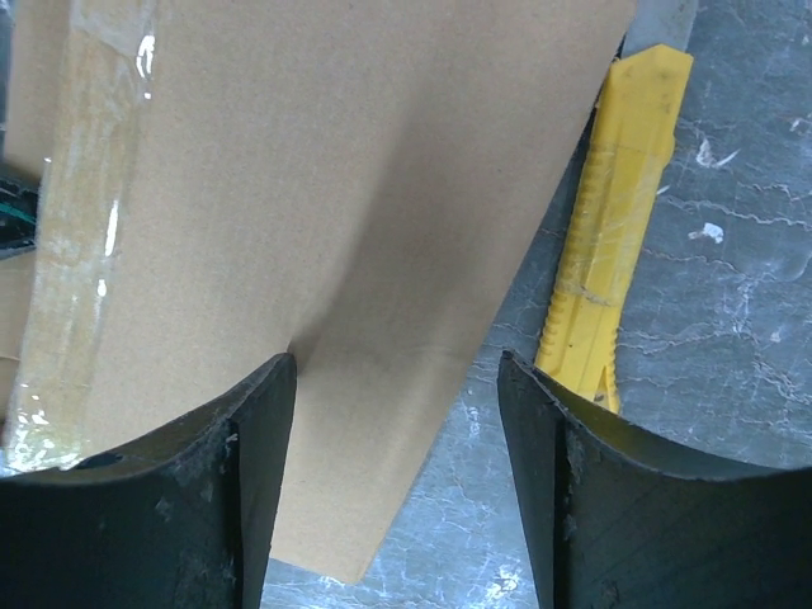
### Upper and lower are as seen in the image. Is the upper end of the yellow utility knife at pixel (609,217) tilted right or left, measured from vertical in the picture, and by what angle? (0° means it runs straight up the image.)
14 degrees right.

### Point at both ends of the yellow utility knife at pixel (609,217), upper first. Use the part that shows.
(662,0) and (564,399)

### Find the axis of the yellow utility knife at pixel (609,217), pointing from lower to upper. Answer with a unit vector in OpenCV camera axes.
(0.11, -0.94, -0.34)

